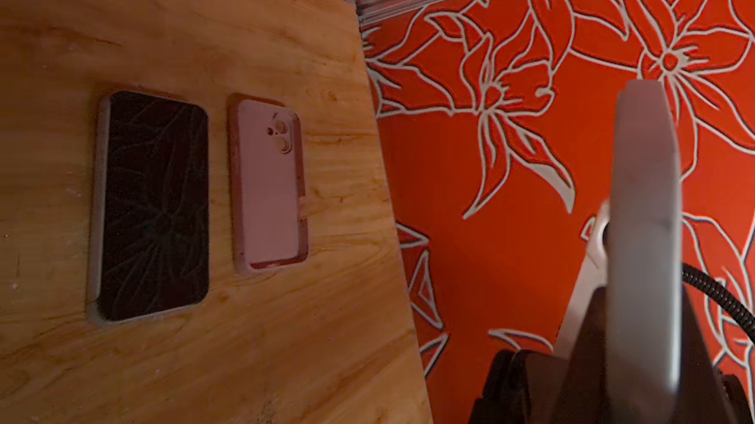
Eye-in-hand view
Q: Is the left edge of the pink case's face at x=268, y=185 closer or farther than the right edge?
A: Closer.
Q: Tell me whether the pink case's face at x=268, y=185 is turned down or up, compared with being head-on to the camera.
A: Up.
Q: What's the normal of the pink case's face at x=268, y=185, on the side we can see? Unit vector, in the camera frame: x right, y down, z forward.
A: [0.83, -0.22, -0.51]
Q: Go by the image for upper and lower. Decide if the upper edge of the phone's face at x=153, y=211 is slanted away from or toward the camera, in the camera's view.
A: Away.
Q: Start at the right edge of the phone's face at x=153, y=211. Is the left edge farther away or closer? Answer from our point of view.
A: Closer.
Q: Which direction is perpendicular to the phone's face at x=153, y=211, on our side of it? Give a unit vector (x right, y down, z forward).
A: [0.83, -0.22, -0.52]
